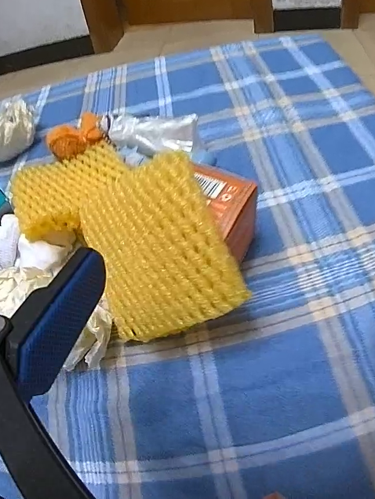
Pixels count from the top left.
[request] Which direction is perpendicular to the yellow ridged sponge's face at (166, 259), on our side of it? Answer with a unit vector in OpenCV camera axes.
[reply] x=-0.45, y=0.02, z=-0.89
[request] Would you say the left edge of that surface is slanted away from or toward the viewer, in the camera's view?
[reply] away
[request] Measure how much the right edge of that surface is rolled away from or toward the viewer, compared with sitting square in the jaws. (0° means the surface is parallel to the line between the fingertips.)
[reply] 17° toward
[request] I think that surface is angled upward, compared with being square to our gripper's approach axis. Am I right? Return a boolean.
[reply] true
